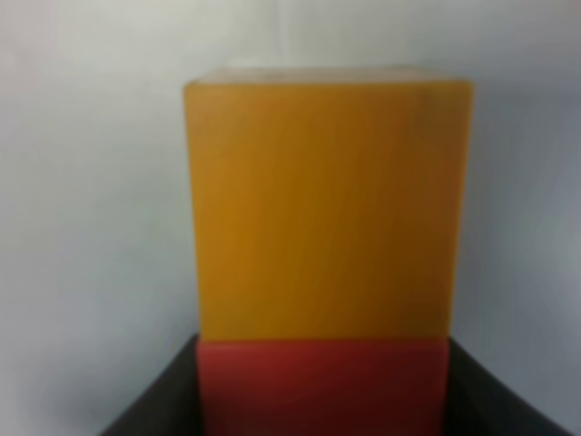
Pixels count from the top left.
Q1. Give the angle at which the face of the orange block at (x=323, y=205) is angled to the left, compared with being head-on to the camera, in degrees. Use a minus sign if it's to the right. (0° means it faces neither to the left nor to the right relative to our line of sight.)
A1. -3

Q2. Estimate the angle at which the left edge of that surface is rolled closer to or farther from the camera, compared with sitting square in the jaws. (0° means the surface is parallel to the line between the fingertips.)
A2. 2° farther from the camera.

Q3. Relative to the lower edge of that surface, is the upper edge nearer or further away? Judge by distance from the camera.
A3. Nearer.

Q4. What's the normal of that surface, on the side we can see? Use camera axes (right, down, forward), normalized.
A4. x=0.00, y=0.32, z=-0.95

